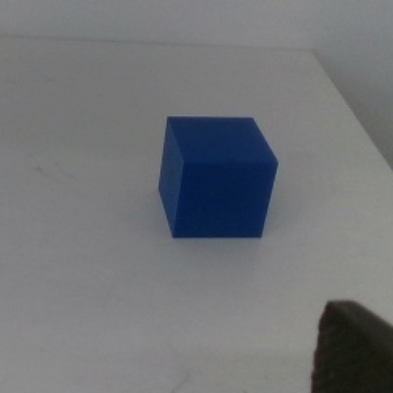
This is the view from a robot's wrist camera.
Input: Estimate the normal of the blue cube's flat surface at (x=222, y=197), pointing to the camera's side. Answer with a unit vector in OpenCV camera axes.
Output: x=0.18, y=0.65, z=-0.74
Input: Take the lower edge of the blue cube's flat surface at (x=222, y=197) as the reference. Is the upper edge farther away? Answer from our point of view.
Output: no
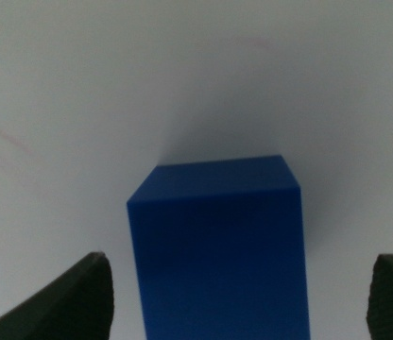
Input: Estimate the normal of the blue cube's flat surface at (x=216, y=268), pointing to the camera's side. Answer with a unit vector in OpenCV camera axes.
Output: x=-0.08, y=0.25, z=-0.96
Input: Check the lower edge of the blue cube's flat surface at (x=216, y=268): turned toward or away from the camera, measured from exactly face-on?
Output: away
